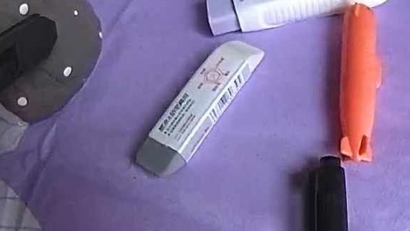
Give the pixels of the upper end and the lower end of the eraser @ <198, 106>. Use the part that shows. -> <250, 41> and <150, 174>
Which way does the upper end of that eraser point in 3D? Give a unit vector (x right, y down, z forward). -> (0.58, -0.78, 0.25)
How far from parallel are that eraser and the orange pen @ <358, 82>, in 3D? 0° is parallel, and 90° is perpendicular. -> 27 degrees
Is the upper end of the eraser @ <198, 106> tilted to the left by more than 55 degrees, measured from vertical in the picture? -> No
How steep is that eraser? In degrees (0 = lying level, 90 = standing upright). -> 0 degrees
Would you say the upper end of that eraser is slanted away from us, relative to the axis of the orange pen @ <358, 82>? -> No
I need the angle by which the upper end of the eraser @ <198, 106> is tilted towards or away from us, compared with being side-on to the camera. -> 16 degrees away
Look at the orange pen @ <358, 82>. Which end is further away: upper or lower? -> Upper
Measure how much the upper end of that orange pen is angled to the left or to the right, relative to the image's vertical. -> 2 degrees right
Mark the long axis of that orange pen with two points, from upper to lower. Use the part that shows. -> <361, 3> and <355, 162>
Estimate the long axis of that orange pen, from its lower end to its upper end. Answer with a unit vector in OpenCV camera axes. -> (0.14, -0.91, 0.39)
